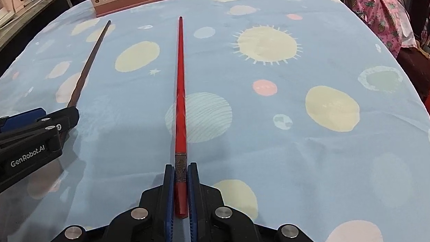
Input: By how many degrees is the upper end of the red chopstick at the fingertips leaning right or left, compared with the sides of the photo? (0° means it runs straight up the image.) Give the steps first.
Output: Ends: upper 180,17; lower 181,218
Result: 0°
